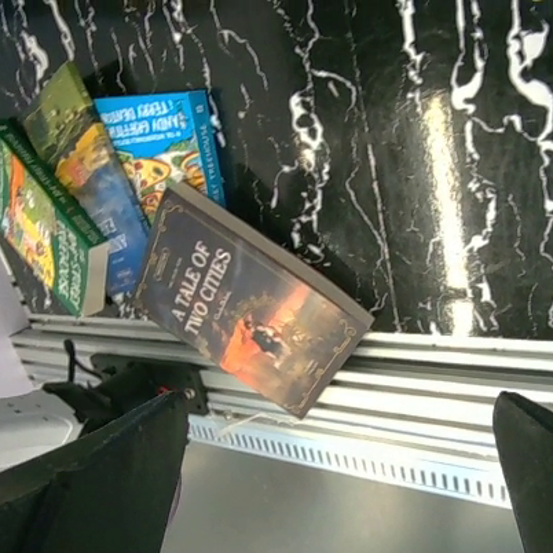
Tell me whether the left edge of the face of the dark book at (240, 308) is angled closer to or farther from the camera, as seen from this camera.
Farther.
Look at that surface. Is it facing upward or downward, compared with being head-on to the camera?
Down.
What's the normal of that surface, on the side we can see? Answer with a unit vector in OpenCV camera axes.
(-0.45, 0.42, -0.79)
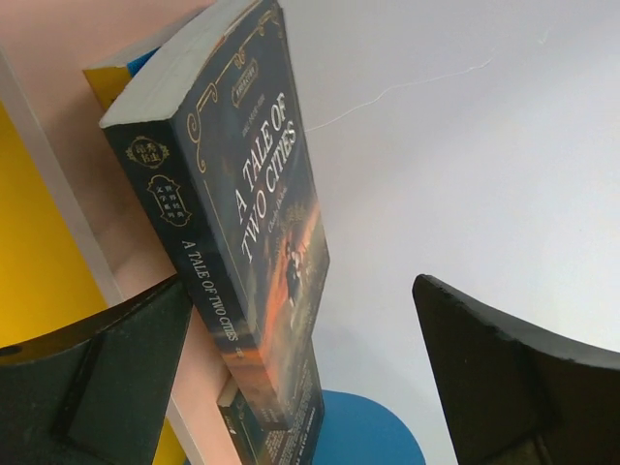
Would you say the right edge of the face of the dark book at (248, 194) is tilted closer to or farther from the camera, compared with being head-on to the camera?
Farther.
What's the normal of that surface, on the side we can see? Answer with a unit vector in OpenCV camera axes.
(0.97, 0.04, -0.24)
